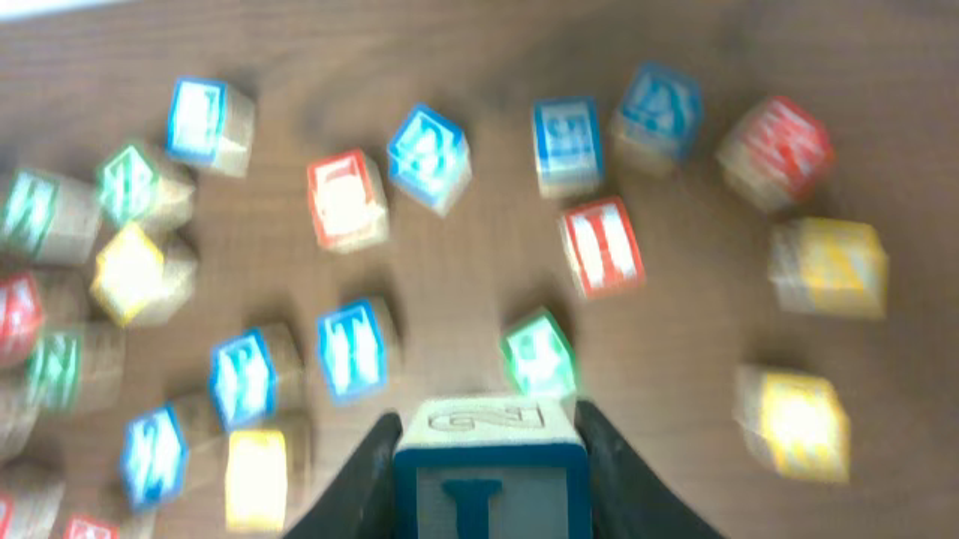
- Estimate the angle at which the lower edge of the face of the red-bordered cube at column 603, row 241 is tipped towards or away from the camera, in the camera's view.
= towards by 5°
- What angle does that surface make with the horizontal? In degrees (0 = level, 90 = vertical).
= 1°
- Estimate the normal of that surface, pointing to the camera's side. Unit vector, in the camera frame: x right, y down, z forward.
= x=-0.10, y=-0.02, z=-0.99
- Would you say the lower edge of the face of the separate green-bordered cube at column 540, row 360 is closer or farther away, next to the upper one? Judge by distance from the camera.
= farther away
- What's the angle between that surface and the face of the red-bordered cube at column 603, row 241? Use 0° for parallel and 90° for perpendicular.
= 6°
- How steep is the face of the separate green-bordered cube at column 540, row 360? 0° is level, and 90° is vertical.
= 6°
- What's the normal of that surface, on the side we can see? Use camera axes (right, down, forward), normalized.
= x=-0.06, y=0.07, z=-1.00
